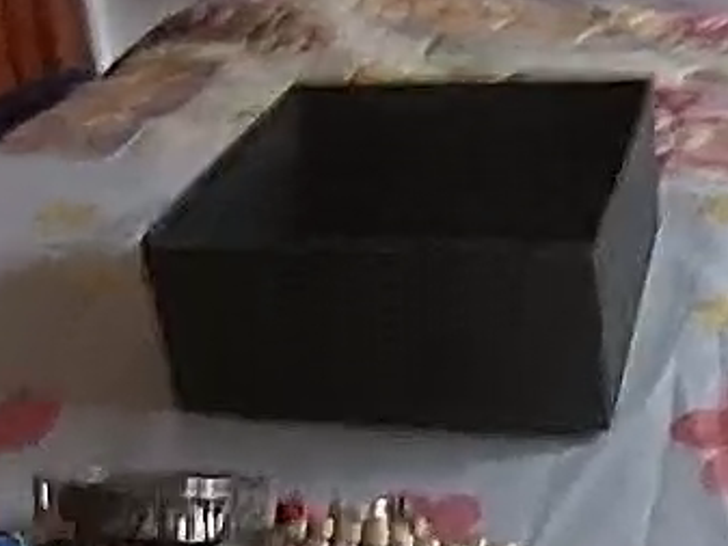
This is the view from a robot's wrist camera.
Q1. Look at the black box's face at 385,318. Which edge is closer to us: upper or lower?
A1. the upper edge

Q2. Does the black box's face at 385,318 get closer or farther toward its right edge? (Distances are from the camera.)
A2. closer

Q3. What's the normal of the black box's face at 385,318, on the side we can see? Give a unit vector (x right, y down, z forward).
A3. x=-0.31, y=0.48, z=-0.82

